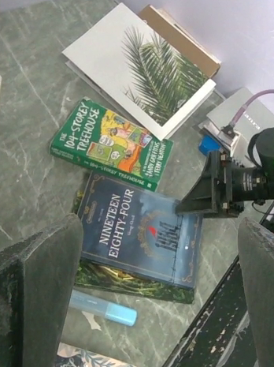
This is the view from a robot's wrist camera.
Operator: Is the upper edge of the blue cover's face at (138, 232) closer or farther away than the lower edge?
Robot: Farther away.
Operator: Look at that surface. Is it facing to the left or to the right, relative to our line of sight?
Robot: Right.
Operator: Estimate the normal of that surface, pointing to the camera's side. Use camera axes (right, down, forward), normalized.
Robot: x=0.30, y=-0.45, z=-0.84
